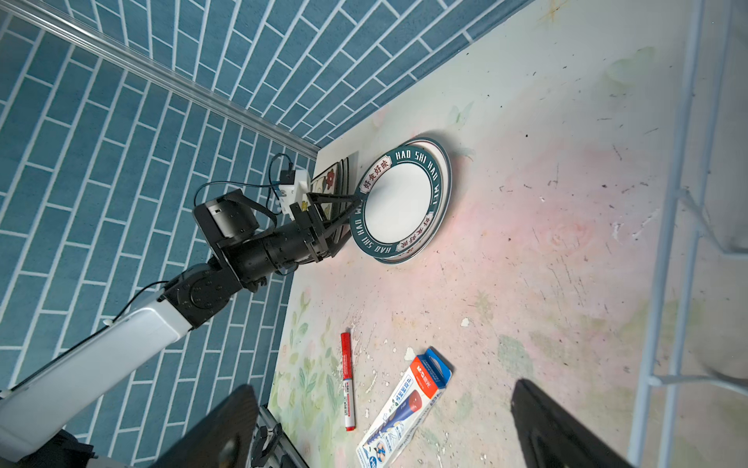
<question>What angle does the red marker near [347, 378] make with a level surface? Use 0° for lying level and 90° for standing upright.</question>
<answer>1 degree.</answer>
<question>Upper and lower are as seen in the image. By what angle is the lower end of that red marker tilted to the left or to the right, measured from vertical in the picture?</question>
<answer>To the right by 2 degrees.</answer>
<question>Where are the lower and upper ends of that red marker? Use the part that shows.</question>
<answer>[349, 431] and [345, 332]</answer>
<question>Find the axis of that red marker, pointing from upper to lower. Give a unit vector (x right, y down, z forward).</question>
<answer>[0.09, 0.85, -0.51]</answer>
